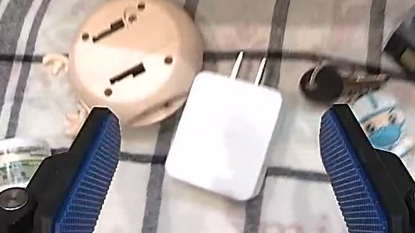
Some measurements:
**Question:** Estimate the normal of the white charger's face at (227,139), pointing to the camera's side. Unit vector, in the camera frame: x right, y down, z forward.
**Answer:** [-0.24, -0.13, -0.96]

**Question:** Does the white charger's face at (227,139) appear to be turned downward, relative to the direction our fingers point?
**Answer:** No.

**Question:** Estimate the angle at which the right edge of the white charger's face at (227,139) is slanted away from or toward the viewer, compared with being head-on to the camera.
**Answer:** Toward the viewer by 11 deg.

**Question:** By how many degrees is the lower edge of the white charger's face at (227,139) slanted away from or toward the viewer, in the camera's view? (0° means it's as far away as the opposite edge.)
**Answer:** Toward the viewer by 5 deg.

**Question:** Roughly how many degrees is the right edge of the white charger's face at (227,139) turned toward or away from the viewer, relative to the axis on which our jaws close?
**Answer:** Toward the viewer by 13 deg.

